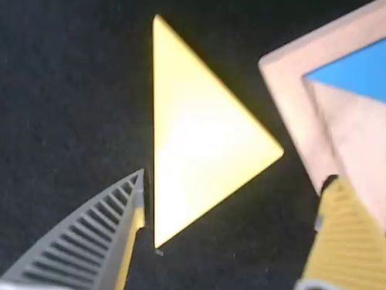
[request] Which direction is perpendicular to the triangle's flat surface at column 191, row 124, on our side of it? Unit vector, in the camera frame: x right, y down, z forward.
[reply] (0.05, 0.42, -0.90)
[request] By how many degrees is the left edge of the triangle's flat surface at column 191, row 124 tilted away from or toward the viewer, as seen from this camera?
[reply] Toward the viewer by 3 degrees
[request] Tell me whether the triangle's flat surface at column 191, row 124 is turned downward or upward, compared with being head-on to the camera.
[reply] Downward
